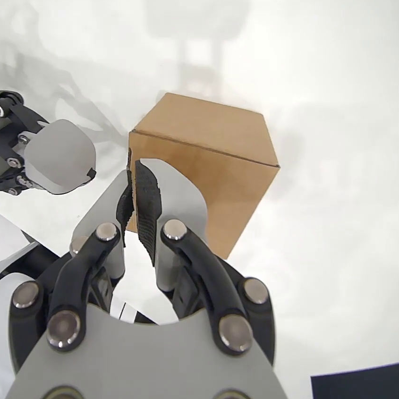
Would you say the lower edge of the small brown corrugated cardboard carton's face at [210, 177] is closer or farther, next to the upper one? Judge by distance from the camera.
Farther.

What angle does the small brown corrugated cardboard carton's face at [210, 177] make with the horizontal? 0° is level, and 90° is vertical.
9 degrees.

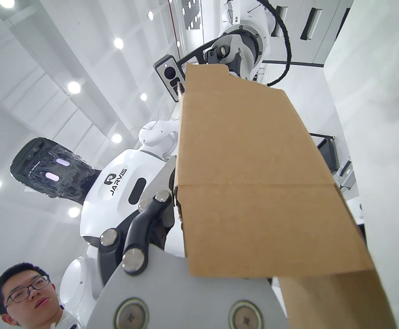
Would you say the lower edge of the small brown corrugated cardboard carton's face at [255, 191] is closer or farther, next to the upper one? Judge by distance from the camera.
Closer.

